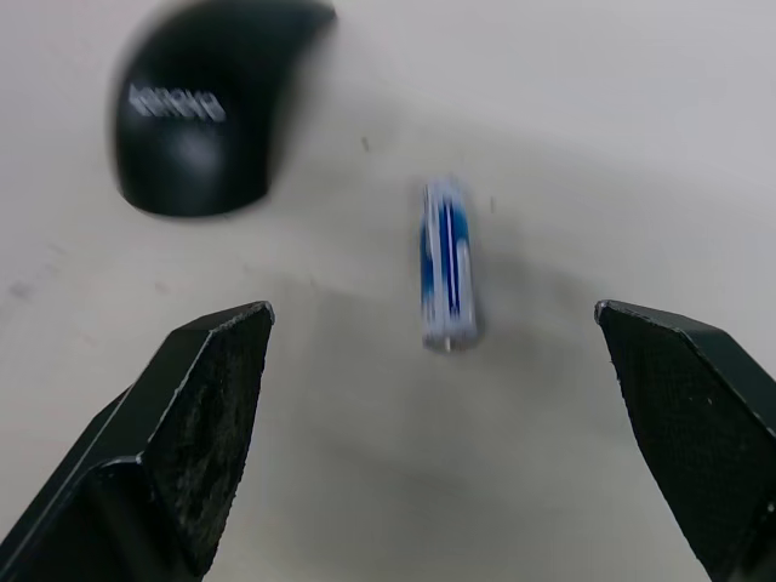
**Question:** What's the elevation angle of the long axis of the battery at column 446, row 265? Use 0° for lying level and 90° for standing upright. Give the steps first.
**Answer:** Ends: upper column 442, row 178; lower column 451, row 351
Axis, lower to upper (right, down, forward): (0.00, -0.94, 0.35)
Up: (-0.03, -0.47, -0.88)
Result: 7°.

